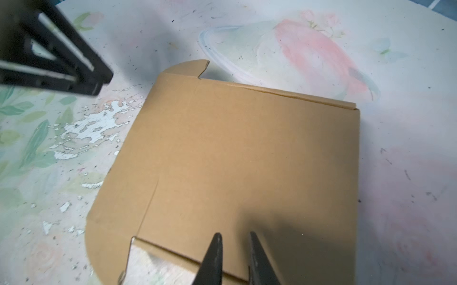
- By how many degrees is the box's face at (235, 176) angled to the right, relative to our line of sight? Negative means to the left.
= -5
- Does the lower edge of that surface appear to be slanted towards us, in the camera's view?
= Yes
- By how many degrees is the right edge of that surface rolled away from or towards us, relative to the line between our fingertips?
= Towards us by 6 deg
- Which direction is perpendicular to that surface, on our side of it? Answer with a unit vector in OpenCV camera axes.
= (-0.12, -0.38, -0.92)
